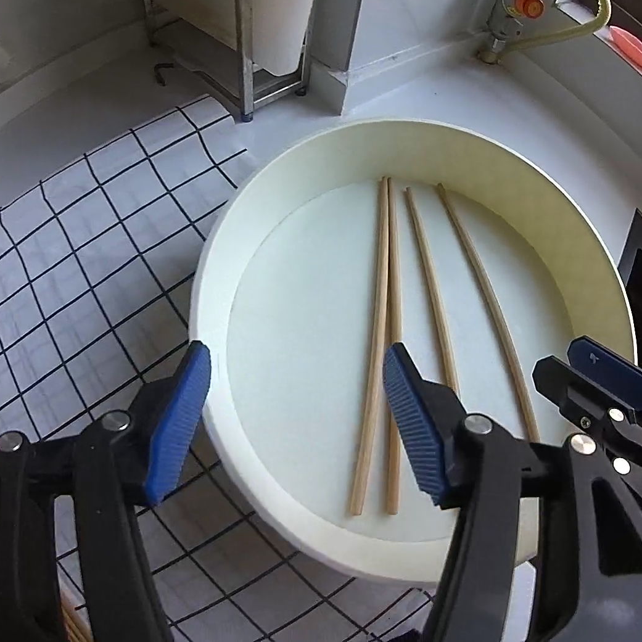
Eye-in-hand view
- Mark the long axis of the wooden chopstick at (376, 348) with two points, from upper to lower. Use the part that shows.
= (384, 177) and (356, 515)
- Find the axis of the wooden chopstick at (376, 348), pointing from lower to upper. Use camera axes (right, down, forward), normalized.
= x=0.12, y=-0.94, z=0.31
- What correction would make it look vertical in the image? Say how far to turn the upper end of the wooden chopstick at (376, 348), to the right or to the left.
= turn it to the left by 5°
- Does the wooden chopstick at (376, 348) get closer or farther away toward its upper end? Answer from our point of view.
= farther away
